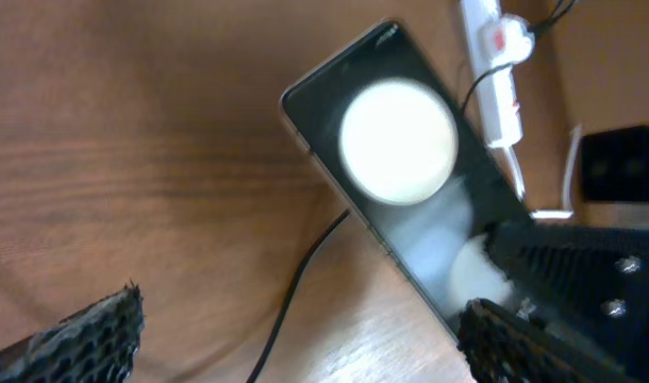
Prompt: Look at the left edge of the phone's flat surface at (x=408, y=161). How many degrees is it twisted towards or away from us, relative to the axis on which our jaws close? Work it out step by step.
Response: Normal (right, down, forward): x=0.26, y=0.03, z=-0.96
Line between the fingertips: x=1.00, y=0.01, z=0.04
Result: Towards by 13°

